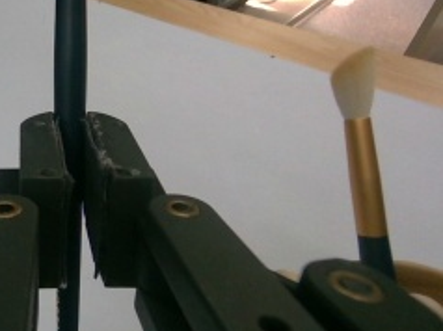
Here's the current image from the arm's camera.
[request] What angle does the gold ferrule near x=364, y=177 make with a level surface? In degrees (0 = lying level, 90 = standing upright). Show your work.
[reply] Ends: lower x=374, y=237; upper x=355, y=118
Axis, upper to lower (right, down, forward): (0.14, 0.99, 0.07)
Up: (0.18, -0.70, -0.69)
Result: 46°
